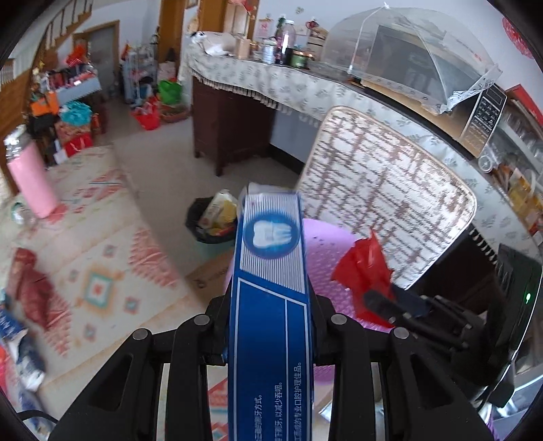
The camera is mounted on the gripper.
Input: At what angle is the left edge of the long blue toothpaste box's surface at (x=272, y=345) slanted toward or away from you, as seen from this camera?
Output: 4 degrees toward
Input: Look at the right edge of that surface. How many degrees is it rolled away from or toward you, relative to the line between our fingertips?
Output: 3 degrees away
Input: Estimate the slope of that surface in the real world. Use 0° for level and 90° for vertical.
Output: 7 degrees
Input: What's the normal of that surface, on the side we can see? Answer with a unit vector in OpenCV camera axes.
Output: [0.07, -0.62, -0.78]
